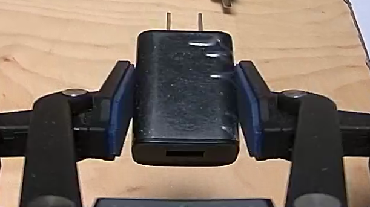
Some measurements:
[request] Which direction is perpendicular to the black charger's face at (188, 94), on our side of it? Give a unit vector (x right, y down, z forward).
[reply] x=0.01, y=-0.51, z=-0.86
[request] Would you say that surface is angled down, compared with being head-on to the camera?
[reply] Nope.
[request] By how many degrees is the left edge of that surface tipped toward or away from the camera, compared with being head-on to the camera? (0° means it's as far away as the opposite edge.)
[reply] 1 degree toward.
